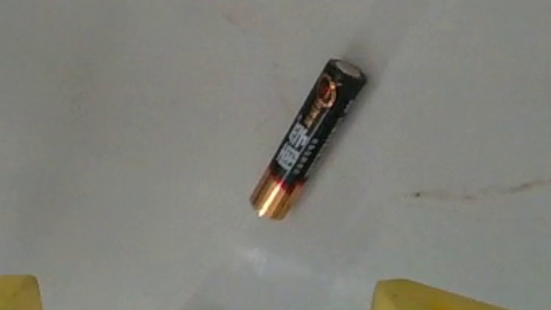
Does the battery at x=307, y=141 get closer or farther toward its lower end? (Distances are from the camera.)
farther
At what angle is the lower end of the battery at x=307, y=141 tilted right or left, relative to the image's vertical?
30 deg left
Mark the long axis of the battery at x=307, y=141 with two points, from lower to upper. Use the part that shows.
x=262, y=218 and x=351, y=63
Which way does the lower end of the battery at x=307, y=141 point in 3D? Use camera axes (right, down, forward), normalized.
(-0.44, 0.78, 0.44)
